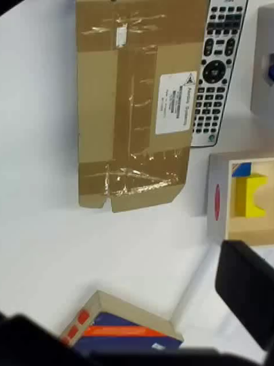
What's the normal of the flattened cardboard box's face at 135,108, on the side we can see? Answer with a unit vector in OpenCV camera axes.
[0.38, 0.41, -0.83]

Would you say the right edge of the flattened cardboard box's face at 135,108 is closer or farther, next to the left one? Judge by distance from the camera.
farther

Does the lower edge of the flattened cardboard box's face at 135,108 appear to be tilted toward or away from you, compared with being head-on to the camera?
away

